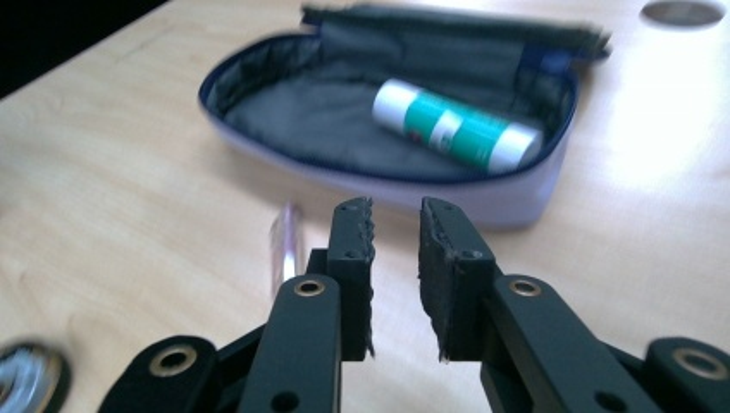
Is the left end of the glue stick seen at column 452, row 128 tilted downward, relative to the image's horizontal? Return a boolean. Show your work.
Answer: Ends: left column 375, row 96; right column 534, row 161
Result: false
